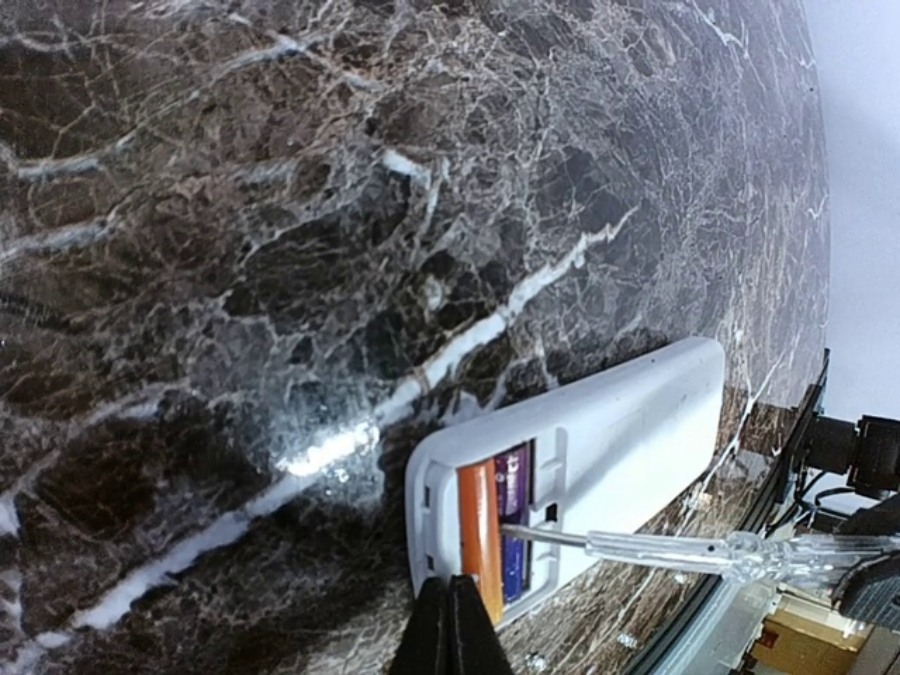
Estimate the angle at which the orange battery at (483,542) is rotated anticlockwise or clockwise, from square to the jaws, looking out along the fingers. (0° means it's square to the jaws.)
anticlockwise by 8 deg
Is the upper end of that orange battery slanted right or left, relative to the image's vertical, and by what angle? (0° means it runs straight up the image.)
left by 8 deg
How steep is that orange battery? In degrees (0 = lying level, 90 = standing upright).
6 deg
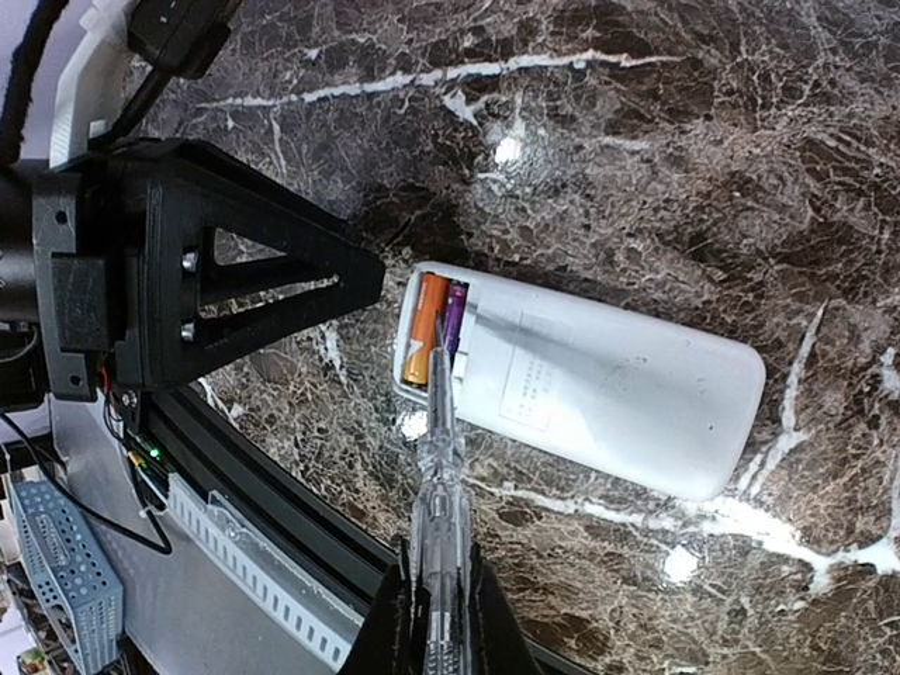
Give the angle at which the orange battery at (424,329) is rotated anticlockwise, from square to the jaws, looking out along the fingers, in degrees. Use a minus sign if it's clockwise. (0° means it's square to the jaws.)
-13
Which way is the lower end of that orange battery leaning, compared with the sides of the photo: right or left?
left
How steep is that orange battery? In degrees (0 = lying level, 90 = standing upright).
1 deg
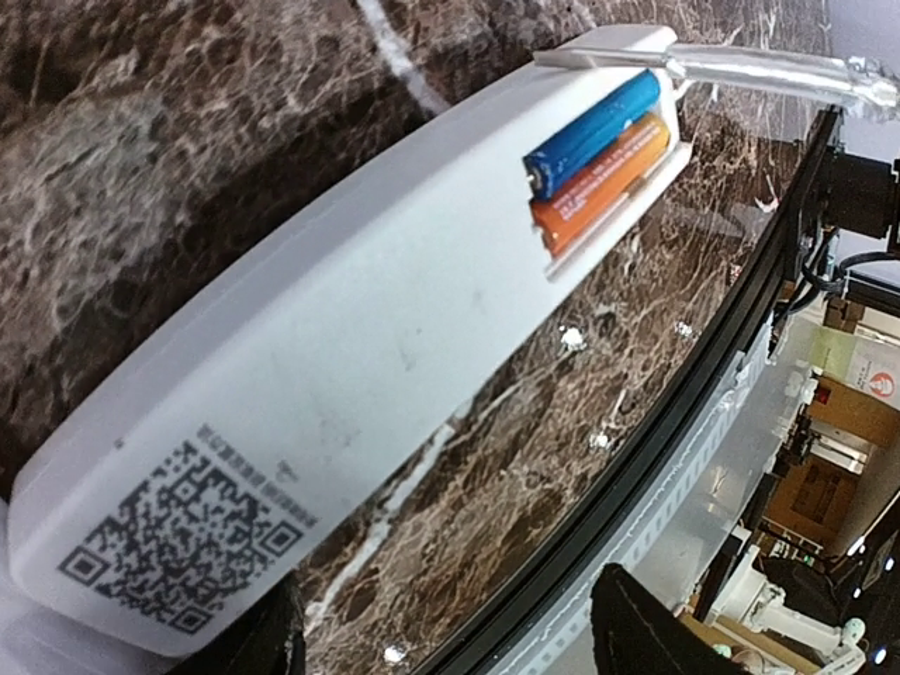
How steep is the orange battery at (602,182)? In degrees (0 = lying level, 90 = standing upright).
2 deg
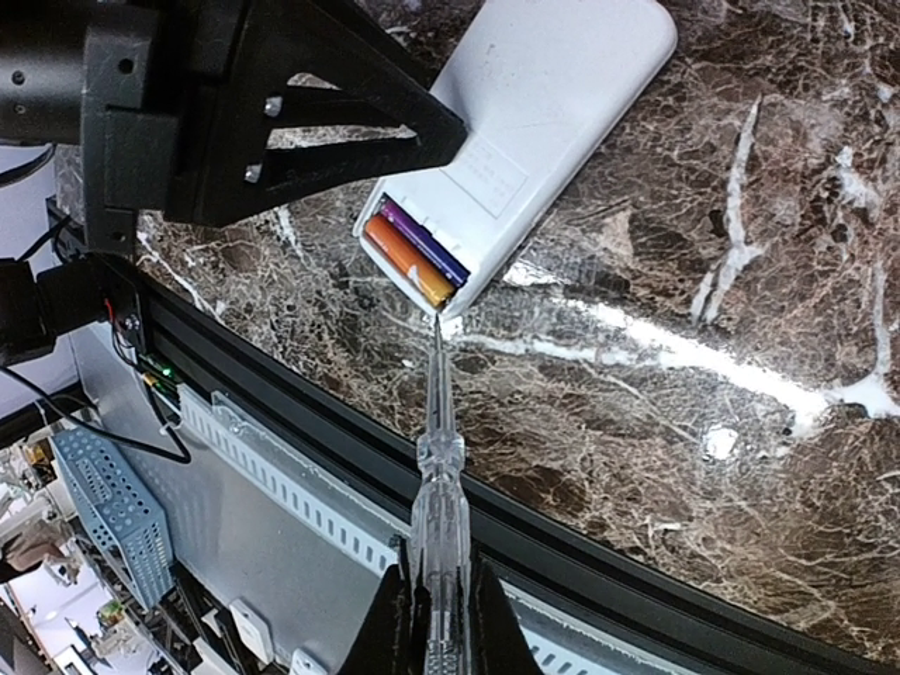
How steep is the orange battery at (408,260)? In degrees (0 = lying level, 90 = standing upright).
2 deg
